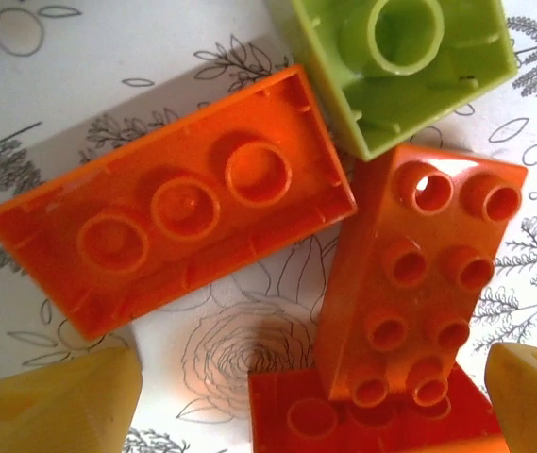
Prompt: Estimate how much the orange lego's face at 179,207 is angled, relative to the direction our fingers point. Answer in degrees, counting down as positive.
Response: -1

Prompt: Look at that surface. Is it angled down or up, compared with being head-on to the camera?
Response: down

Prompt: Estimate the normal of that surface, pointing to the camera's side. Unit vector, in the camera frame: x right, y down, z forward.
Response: (0.14, 0.40, -0.91)

